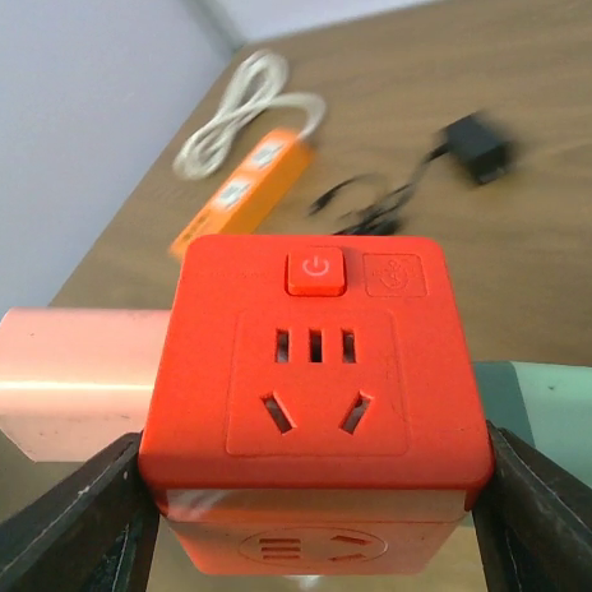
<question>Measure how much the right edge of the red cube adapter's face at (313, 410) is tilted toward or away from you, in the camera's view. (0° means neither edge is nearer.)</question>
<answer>0°.</answer>
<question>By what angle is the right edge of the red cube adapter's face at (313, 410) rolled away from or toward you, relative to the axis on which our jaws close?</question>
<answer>Away by 1°.</answer>
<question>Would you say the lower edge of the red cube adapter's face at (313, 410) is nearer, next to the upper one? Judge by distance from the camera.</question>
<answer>Yes.</answer>
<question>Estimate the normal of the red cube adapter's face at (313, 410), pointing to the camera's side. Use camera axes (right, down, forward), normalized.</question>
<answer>x=-0.03, y=-0.63, z=-0.77</answer>
